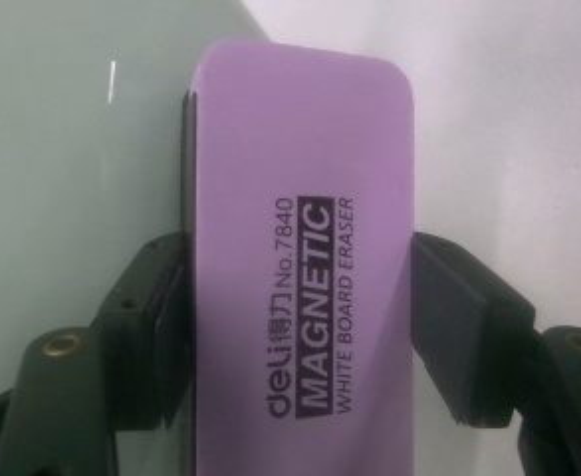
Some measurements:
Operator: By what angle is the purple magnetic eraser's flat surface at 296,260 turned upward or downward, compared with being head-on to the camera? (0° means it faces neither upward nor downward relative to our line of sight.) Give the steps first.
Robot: Normal (right, down, forward): [0.28, -0.09, -0.96]
Result: up by 2 degrees
